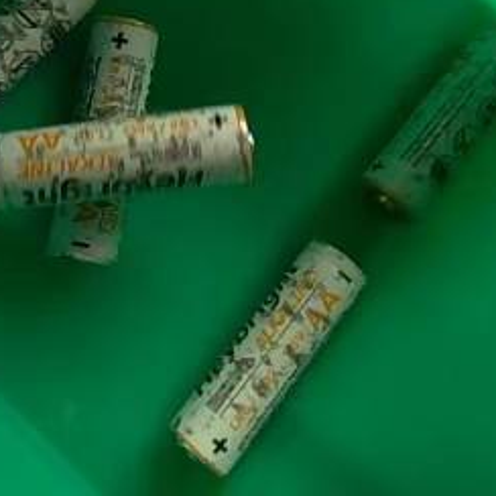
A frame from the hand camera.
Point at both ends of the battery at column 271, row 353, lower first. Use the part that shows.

column 194, row 457 and column 343, row 254

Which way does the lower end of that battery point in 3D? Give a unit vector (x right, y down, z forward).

x=-0.62, y=0.77, z=-0.17

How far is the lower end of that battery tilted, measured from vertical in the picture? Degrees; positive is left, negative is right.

36

